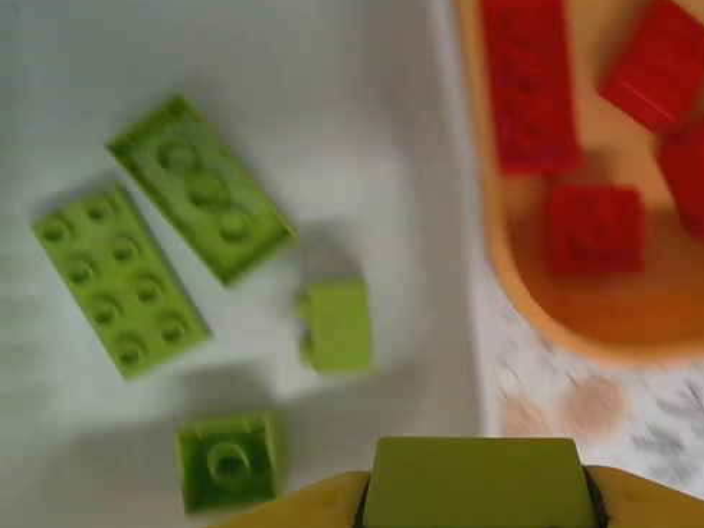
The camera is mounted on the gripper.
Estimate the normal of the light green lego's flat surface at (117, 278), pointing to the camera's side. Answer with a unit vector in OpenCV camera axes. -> x=-0.06, y=0.01, z=-1.00
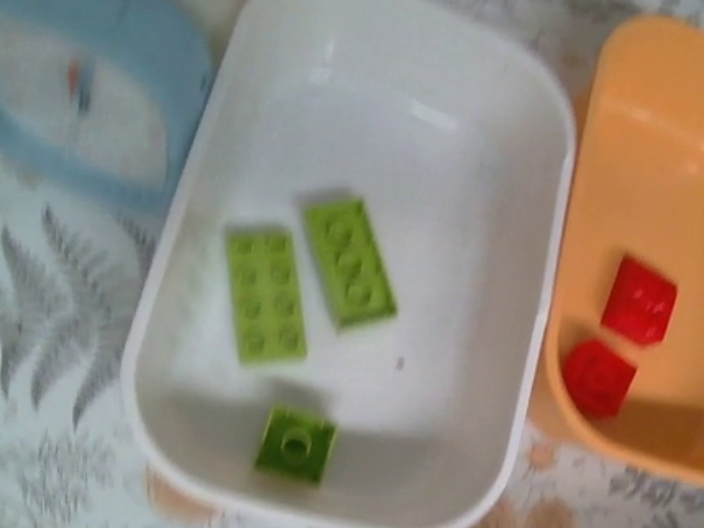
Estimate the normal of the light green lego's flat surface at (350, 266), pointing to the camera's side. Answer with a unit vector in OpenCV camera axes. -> x=0.16, y=-0.28, z=-0.95
